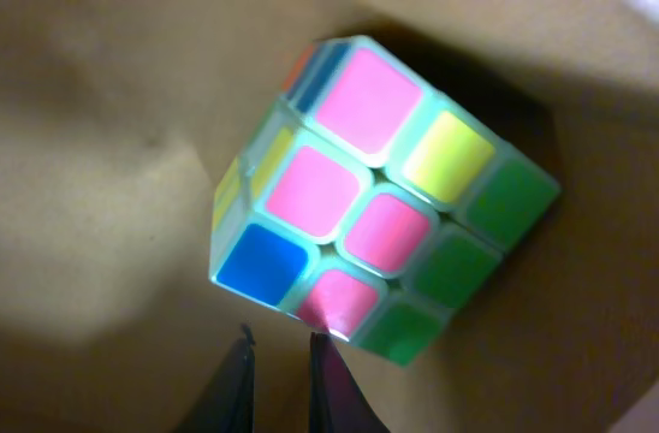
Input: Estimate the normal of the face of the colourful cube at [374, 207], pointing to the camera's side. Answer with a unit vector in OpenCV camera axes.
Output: (0.21, 0.36, -0.91)
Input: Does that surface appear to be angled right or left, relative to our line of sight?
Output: right
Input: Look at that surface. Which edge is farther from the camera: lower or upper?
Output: the lower edge
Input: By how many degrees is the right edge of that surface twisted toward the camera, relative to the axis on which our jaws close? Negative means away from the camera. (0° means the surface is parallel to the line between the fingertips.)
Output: -4
